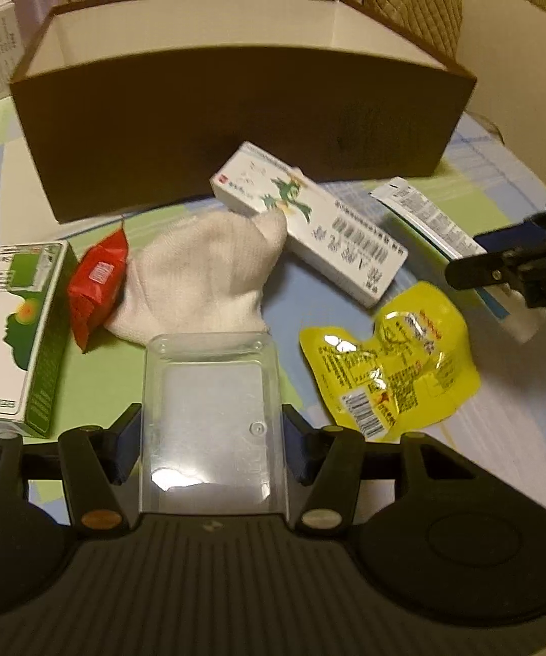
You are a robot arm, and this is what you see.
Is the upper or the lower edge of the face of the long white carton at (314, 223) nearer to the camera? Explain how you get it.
Normal (right, down, forward): x=0.02, y=-0.13, z=-0.99
Result: Lower
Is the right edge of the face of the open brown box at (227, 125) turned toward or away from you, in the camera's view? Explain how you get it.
Normal (right, down, forward): x=0.30, y=0.86, z=-0.41
Result: Away
